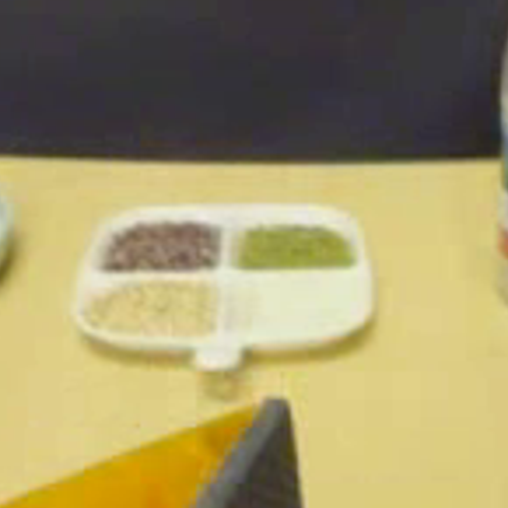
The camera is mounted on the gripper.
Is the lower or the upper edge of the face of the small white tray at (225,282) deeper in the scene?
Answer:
The upper edge.
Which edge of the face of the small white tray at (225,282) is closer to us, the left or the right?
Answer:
The right edge.
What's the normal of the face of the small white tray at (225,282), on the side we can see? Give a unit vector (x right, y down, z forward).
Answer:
x=-0.07, y=-0.84, z=-0.54
